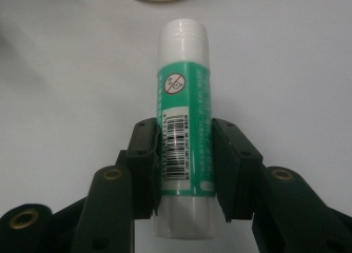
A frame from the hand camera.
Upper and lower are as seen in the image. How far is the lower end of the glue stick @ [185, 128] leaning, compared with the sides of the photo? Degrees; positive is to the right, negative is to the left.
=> 3
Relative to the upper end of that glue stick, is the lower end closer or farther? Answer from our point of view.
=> Closer.
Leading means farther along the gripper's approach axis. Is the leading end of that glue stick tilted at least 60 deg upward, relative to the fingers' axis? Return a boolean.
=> False
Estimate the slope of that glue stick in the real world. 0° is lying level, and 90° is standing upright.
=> 5 deg.
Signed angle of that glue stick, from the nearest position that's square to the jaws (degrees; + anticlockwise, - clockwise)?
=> 1
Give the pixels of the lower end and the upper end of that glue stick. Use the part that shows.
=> [190, 238] and [180, 19]
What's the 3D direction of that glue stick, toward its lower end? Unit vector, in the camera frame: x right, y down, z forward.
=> (0.03, 0.94, -0.35)
